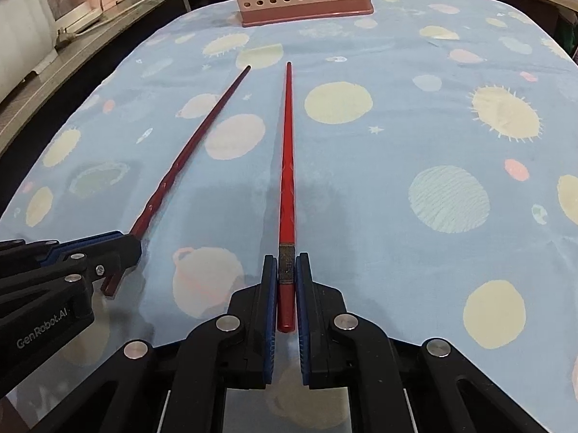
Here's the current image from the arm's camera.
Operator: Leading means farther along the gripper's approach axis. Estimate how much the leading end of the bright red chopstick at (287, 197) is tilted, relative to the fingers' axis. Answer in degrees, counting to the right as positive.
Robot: 1
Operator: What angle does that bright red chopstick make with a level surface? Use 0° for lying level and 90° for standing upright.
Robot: 7 degrees
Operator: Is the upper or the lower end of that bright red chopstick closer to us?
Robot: lower
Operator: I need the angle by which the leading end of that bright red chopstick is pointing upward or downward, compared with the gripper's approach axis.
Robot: up by 30 degrees
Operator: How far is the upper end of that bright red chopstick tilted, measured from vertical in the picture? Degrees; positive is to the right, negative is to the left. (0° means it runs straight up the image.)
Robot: 1
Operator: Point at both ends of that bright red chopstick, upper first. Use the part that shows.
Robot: (289, 62) and (286, 332)
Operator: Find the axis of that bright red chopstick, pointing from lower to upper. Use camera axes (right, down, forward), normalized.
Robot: [0.00, -0.76, 0.64]
